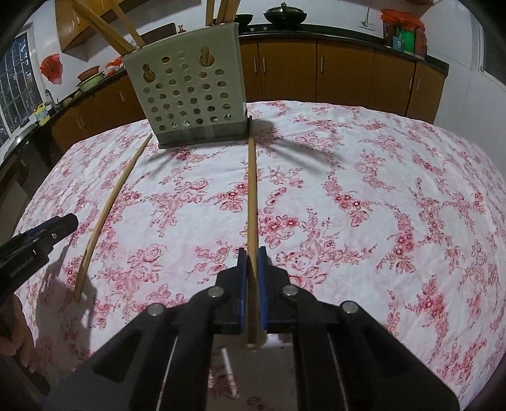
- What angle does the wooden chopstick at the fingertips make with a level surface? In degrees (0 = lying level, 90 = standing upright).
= 3 degrees
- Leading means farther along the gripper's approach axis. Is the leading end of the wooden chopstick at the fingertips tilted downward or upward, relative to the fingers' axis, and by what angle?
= up by 33 degrees
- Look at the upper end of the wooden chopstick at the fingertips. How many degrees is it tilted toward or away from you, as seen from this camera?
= away by 44 degrees
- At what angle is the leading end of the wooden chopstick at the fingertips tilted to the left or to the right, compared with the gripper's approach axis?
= 0 degrees
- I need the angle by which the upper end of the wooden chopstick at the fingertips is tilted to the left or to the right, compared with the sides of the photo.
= 0 degrees
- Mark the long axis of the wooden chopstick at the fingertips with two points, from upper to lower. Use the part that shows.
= (252, 136) and (252, 348)
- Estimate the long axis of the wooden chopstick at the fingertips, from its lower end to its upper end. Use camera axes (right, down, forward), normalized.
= x=0.00, y=-0.74, z=0.67
